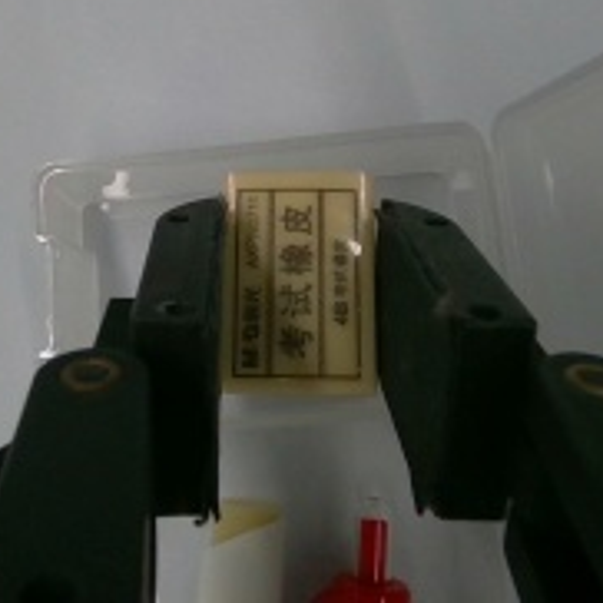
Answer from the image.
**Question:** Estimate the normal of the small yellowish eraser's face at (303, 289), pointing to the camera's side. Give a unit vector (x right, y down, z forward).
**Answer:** (0.01, 0.03, -1.00)

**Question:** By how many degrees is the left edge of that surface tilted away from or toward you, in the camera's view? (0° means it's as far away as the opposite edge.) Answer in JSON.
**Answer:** {"direction": "toward", "degrees": 1}

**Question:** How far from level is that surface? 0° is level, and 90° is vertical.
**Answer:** 8 degrees

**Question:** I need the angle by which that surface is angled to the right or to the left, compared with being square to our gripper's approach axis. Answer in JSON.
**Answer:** {"direction": "left", "degrees": 6}

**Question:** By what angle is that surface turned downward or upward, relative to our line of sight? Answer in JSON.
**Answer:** {"direction": "down", "degrees": 1}

